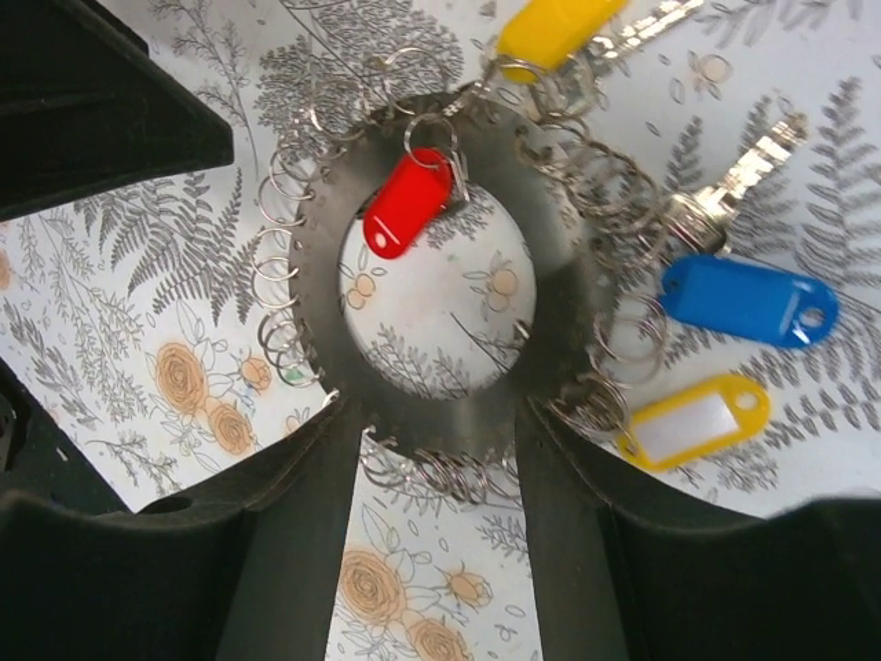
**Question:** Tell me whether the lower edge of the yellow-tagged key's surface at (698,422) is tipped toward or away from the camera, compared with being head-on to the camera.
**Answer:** away from the camera

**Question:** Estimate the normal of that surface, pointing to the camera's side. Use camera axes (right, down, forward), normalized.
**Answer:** [-0.43, 0.19, -0.88]

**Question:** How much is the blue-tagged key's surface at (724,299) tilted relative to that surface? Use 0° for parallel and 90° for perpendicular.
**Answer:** 3°

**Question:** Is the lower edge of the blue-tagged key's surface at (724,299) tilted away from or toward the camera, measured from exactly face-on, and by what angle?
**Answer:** 6° away from the camera

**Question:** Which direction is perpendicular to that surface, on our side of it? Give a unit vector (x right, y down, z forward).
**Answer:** [-0.45, 0.15, -0.88]

